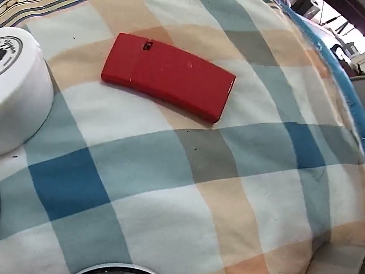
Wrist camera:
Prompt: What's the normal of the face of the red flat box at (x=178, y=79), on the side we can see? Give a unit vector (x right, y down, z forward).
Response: (0.23, -0.24, -0.94)

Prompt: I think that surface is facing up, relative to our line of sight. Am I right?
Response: Yep.

